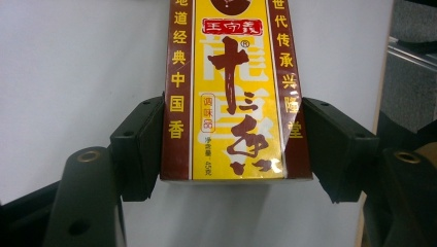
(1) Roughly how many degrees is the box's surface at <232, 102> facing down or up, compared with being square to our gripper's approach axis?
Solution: 36 degrees up
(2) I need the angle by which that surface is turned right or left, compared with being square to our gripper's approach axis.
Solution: 3 degrees right
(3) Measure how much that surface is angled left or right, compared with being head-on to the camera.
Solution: 6 degrees right
